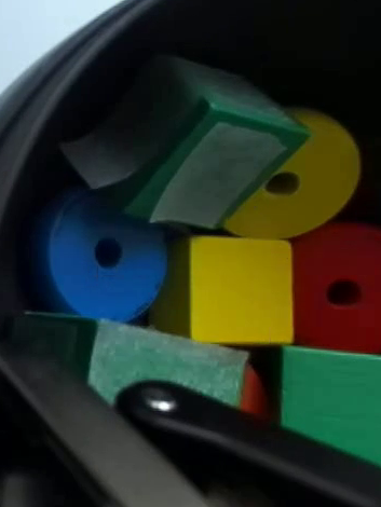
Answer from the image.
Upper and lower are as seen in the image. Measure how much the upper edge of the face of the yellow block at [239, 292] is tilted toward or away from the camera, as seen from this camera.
6 degrees away
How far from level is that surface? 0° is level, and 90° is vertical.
24 degrees
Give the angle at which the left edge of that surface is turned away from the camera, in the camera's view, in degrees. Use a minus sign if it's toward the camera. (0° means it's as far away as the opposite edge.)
-36
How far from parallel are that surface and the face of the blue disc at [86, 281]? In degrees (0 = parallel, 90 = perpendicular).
4 degrees
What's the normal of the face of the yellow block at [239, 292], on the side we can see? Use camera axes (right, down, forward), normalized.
[0.55, -0.12, -0.83]
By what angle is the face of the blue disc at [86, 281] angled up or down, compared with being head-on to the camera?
2 degrees up
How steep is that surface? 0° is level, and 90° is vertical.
21 degrees
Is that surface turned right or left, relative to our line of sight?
right
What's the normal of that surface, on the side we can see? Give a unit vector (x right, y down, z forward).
[0.57, -0.06, -0.82]
